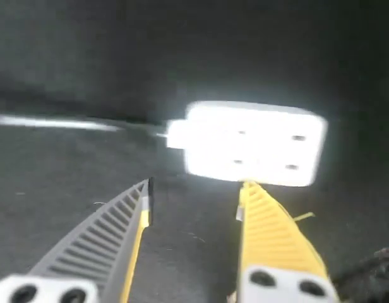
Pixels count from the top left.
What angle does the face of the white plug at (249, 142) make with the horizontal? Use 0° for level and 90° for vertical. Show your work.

Normal (right, down, forward): [0.06, 0.51, -0.86]
Up: [0.10, 0.51, -0.85]
Result: 2 degrees

